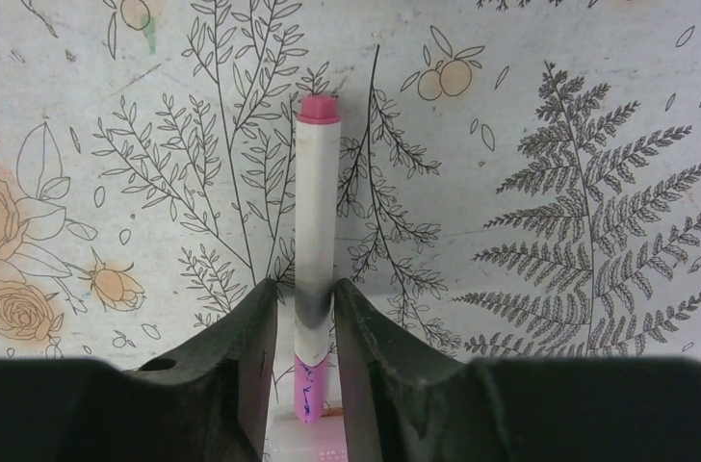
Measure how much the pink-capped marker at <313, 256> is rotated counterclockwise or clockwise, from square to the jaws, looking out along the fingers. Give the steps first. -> Ends: upper <317, 95>; lower <309, 423>
Axis, lower to upper (right, down, forward): [0.06, -0.90, -0.44]
Fingers: [-0.07, -0.76, 0.65]
Result: 1 degree clockwise.
